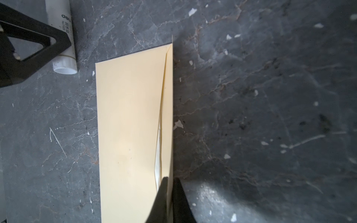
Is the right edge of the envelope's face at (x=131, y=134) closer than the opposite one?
Yes.
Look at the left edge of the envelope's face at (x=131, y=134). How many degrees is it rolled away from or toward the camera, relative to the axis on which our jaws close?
28 deg away.
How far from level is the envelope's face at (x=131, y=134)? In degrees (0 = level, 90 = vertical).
1 deg.
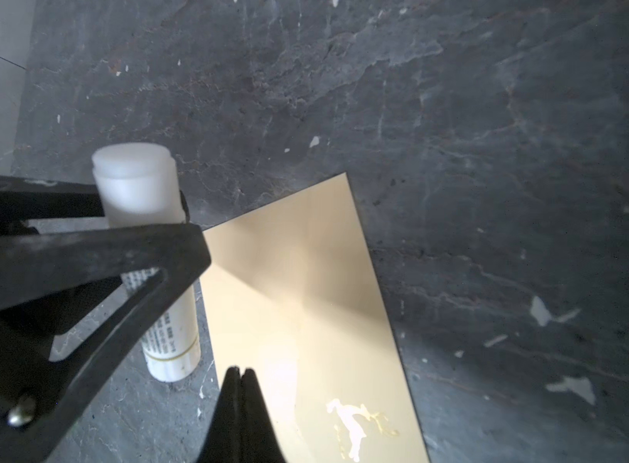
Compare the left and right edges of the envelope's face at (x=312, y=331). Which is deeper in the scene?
Left.
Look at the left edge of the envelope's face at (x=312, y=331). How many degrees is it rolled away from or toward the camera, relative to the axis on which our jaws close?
34 deg away.
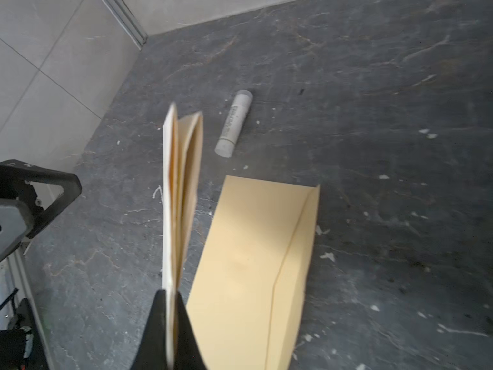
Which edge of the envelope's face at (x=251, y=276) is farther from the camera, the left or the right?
Left.
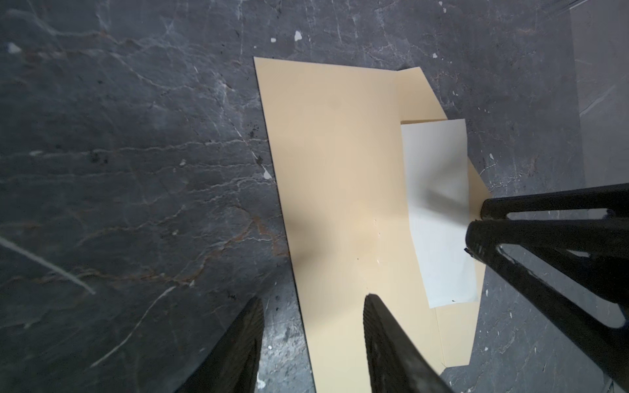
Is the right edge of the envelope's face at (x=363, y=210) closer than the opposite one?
No.
